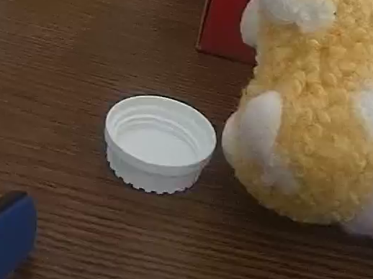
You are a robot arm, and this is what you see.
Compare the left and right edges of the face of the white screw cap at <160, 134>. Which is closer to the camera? Left
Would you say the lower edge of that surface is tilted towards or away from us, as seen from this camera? Towards
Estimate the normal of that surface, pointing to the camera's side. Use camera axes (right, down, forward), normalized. x=0.21, y=-0.76, z=-0.62
